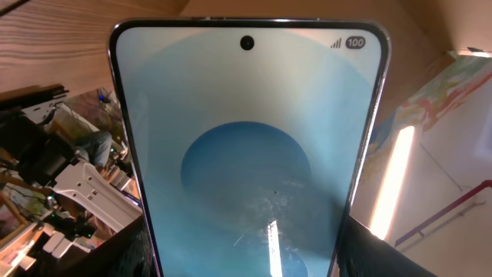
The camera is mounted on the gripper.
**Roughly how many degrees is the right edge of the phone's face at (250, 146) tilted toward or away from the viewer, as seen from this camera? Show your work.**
Normal (right, down, forward): x=-0.02, y=0.37, z=-0.93
Result: 1 degree toward the viewer.

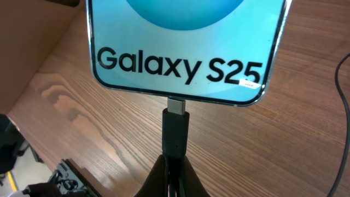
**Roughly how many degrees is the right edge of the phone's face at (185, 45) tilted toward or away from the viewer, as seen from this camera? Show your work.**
Normal (right, down, forward): x=-0.16, y=0.27, z=-0.95
Result: 6 degrees toward the viewer.

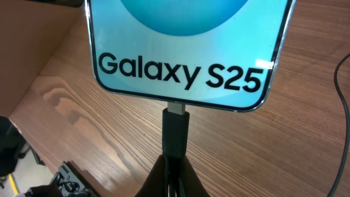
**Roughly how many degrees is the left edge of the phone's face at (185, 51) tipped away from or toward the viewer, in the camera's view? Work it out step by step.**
Normal (right, down, forward): x=-0.18, y=0.38, z=-0.91
Result: 7 degrees away from the viewer.

